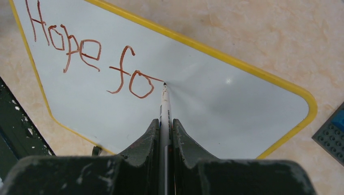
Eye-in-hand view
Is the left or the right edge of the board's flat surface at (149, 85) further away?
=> left
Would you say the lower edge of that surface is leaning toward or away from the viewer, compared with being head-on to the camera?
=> away
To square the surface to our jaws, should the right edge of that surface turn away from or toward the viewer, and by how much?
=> turn it 21 deg away from the viewer
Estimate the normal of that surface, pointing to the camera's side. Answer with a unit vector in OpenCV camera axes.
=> [-0.35, 0.58, -0.73]
